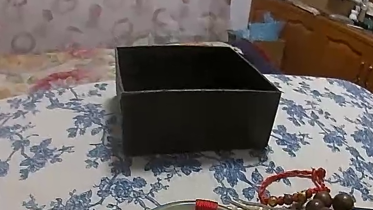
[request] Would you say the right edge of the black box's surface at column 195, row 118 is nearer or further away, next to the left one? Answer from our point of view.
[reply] further away
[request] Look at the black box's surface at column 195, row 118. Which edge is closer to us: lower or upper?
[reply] upper
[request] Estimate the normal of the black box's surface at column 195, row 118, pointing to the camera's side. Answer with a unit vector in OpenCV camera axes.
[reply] [0.22, 0.46, -0.86]
